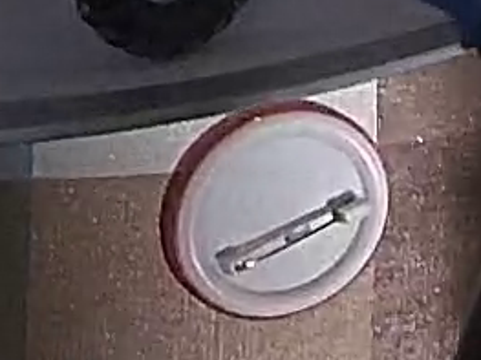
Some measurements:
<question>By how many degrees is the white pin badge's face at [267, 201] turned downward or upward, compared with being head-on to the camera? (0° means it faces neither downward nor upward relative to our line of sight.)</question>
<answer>down by 8°</answer>
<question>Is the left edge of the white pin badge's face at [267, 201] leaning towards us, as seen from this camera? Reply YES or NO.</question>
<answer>YES</answer>
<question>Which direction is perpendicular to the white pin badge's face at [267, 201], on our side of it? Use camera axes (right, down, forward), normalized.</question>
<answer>[0.45, 0.12, -0.89]</answer>
